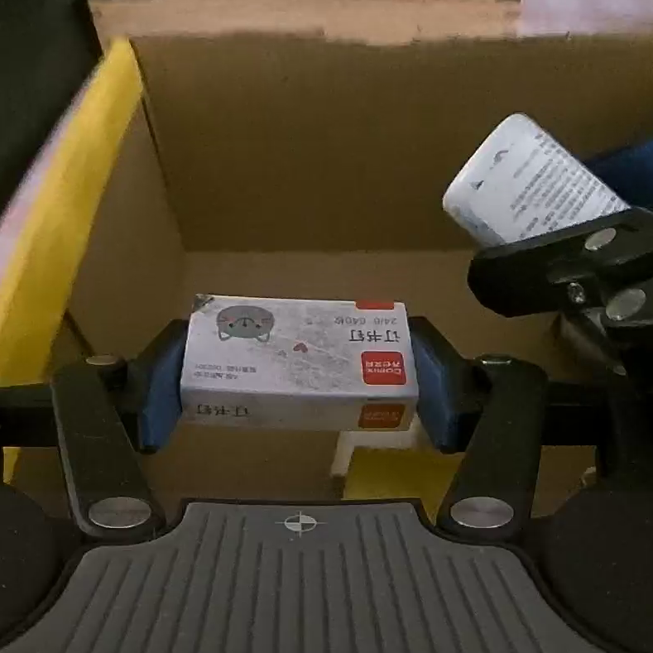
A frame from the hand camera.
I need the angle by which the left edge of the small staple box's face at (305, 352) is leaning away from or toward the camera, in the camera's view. Toward by 5°
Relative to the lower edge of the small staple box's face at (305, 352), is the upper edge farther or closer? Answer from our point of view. Farther
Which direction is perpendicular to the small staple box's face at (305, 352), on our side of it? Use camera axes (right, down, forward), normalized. (0.09, -0.68, -0.73)
